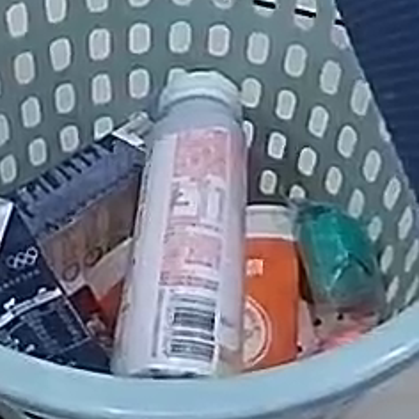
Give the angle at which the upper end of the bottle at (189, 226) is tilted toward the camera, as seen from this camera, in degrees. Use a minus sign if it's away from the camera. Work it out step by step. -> Ends: upper (206, 71); lower (169, 379)
Axis, lower to upper (right, down, forward): [0.06, -0.77, 0.64]
Result: -40
